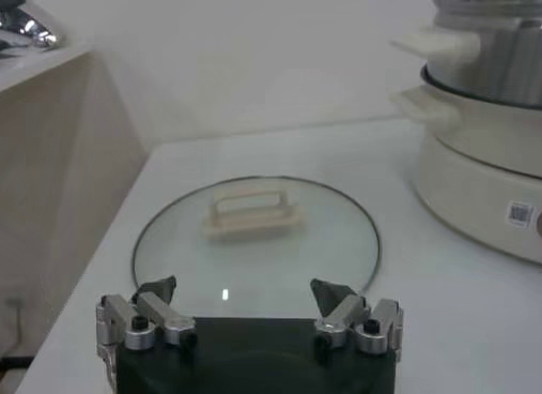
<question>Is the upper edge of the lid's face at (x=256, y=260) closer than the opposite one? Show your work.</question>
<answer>Normal (right, down, forward): x=-0.07, y=-0.83, z=-0.55
Result: no</answer>
